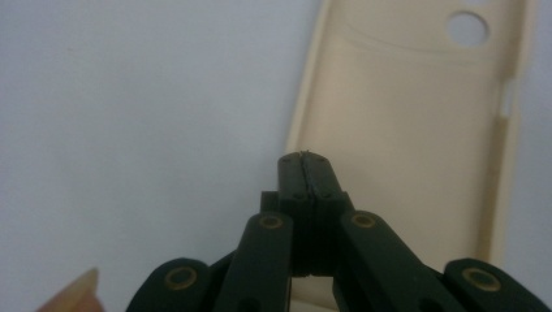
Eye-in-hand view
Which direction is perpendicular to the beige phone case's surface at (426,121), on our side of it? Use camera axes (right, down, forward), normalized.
[-0.10, -0.15, -0.98]
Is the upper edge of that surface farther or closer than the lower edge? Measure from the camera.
Farther
